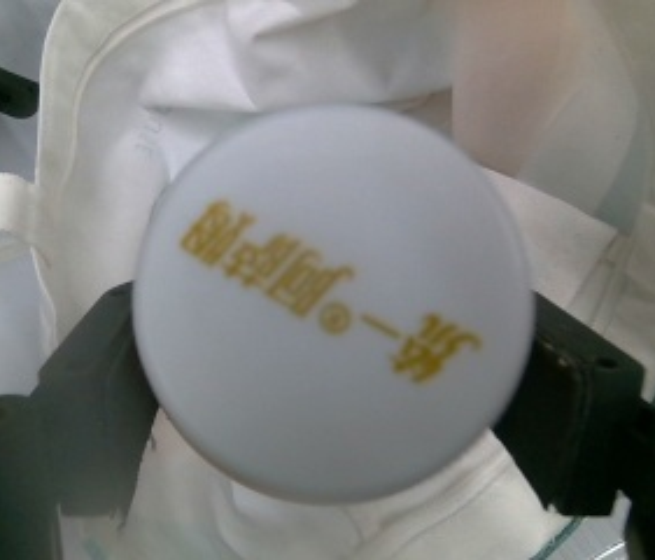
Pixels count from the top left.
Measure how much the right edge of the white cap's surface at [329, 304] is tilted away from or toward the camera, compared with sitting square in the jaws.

3° toward the camera

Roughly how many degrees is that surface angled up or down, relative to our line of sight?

6° up

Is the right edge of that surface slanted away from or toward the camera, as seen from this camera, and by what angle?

4° away from the camera

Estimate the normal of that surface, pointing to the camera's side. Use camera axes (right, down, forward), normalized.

[0.07, -0.14, -0.99]

